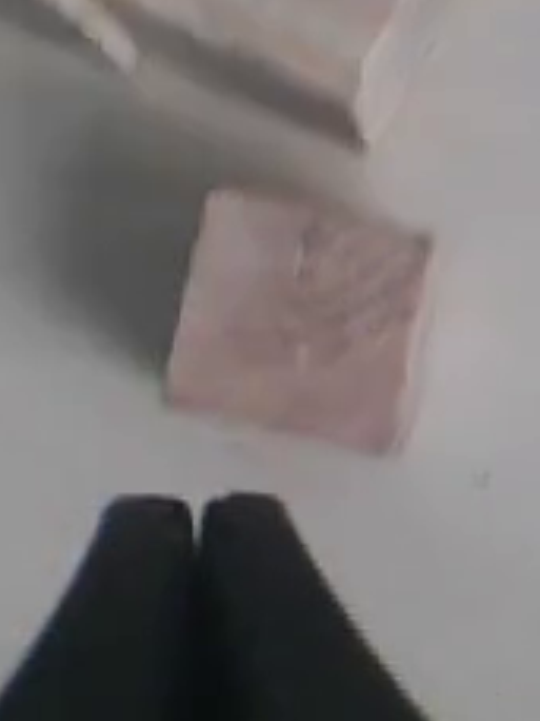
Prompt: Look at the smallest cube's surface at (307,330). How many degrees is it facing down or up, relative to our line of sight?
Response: 5 degrees up

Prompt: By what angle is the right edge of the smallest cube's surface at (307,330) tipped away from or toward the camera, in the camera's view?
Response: 8 degrees toward

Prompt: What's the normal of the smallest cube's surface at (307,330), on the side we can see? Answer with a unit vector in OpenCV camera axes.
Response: (-0.16, -0.07, -0.98)

